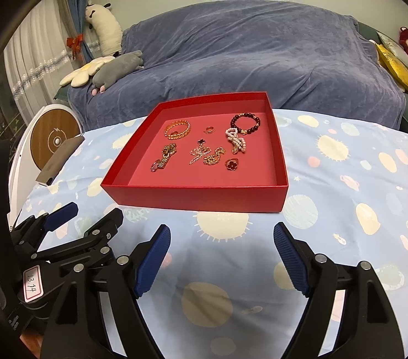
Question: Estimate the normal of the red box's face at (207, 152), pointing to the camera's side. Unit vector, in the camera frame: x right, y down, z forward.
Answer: x=-0.22, y=-0.62, z=-0.75

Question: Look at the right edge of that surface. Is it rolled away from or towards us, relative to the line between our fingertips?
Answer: Towards.

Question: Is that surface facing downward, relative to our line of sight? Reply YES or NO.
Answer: NO

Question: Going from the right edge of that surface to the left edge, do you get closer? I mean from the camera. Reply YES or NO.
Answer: NO

